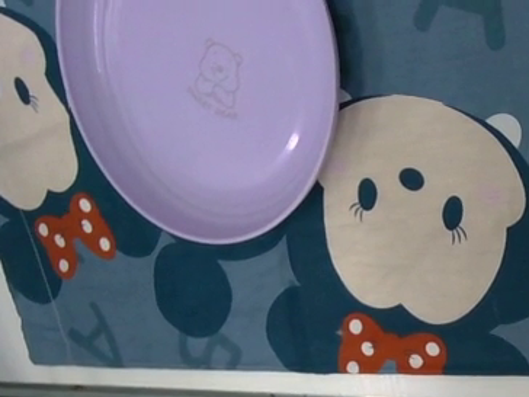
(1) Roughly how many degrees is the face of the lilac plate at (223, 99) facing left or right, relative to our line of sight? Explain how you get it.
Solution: Normal (right, down, forward): [-0.63, 0.12, -0.77]
Result: 42° left
